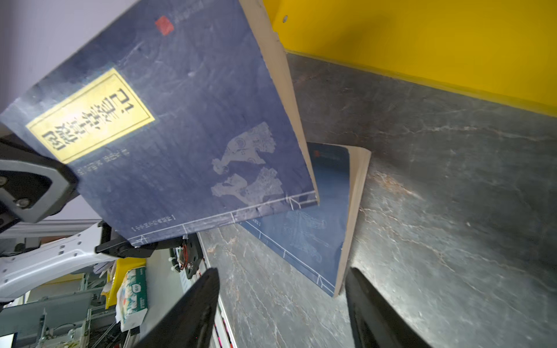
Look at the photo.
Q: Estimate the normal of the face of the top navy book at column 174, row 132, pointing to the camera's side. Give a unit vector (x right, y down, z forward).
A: x=-0.19, y=0.54, z=-0.82
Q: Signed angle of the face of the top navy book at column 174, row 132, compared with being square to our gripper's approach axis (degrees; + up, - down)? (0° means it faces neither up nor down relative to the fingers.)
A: -5
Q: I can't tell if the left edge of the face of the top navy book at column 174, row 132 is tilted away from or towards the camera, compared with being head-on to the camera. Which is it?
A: Away.
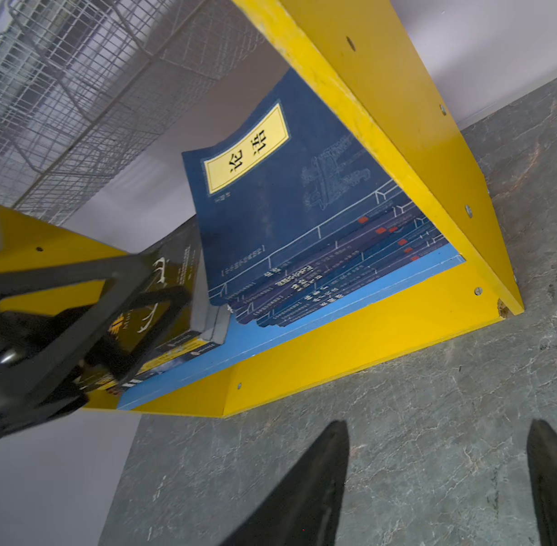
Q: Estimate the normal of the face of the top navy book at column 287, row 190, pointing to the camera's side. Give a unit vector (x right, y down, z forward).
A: x=-0.77, y=-0.11, z=-0.63
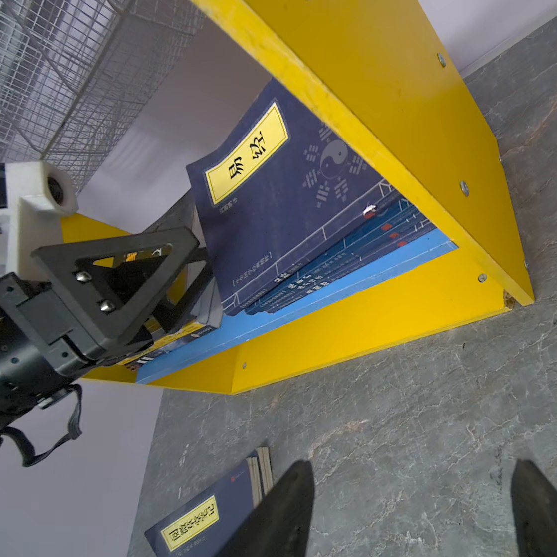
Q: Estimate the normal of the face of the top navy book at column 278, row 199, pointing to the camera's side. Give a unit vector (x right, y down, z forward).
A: x=-0.77, y=-0.02, z=-0.64
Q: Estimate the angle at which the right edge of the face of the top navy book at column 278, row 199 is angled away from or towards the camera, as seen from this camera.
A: 51 degrees towards.
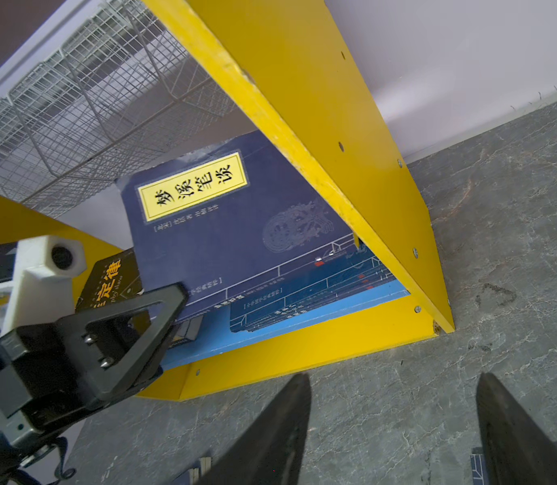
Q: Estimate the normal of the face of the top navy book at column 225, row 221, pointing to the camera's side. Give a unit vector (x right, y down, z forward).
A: x=-0.45, y=-0.10, z=-0.89
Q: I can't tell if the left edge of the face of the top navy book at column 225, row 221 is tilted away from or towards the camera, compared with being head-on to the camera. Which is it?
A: Away.
